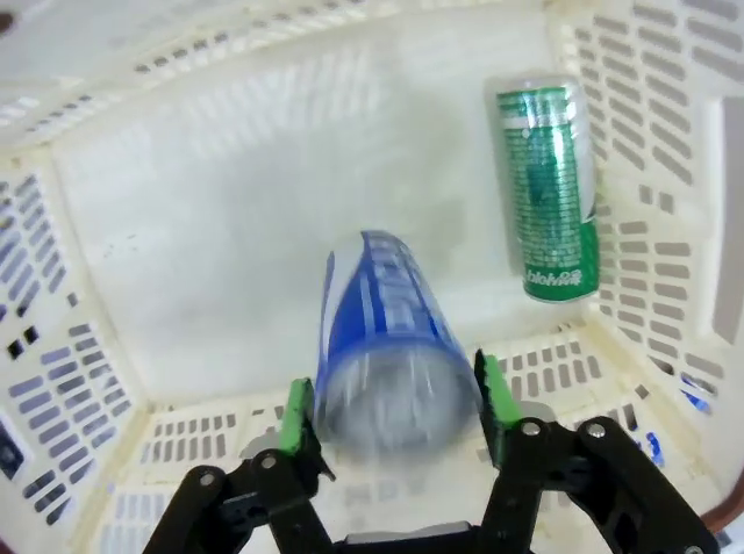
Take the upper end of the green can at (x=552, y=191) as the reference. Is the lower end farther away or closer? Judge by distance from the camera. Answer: farther away
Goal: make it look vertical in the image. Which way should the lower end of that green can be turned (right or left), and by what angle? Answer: turn it left by 7°
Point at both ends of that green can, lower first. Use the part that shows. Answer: (x=562, y=300) and (x=533, y=82)
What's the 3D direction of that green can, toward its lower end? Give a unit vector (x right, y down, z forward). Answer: [0.24, 0.91, 0.34]
